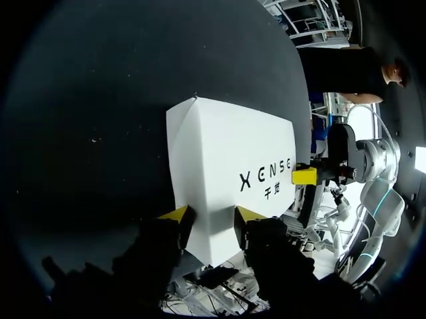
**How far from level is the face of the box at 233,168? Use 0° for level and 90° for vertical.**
4°

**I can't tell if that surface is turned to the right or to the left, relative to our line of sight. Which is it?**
right

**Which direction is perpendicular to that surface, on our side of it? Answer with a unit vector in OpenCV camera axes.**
(0.65, 0.02, -0.76)

